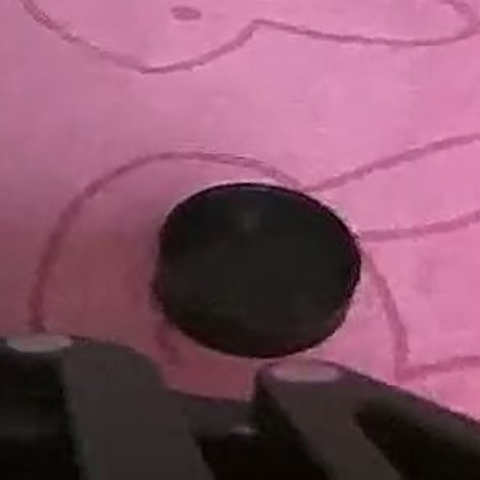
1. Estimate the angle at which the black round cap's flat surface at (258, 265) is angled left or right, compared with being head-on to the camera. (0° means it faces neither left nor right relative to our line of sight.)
right by 7 degrees
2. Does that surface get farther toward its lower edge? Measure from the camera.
no
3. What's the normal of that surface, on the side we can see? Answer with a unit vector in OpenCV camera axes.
(0.08, -0.71, -0.70)
